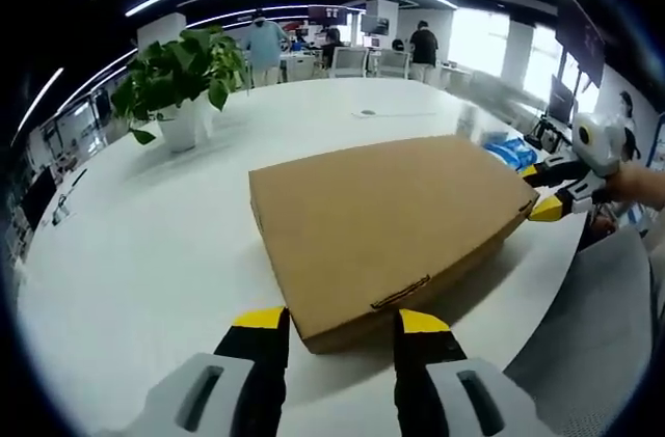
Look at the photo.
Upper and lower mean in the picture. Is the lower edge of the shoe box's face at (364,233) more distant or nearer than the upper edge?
nearer

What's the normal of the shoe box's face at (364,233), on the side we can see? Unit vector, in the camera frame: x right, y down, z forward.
x=-0.02, y=-0.70, z=-0.72

